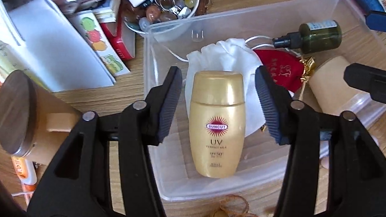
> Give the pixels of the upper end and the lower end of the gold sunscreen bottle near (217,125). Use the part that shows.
(218,71) and (216,177)
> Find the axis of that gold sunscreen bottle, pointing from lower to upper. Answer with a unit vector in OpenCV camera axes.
(0.01, -0.94, -0.33)
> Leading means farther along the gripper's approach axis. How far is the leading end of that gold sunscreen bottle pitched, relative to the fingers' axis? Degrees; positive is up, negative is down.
68
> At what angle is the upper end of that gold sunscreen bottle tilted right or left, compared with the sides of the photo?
1 degree right.
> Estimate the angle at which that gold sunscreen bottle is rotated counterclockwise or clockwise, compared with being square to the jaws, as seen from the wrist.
1 degree clockwise.
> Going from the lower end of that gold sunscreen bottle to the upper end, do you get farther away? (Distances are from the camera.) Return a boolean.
False
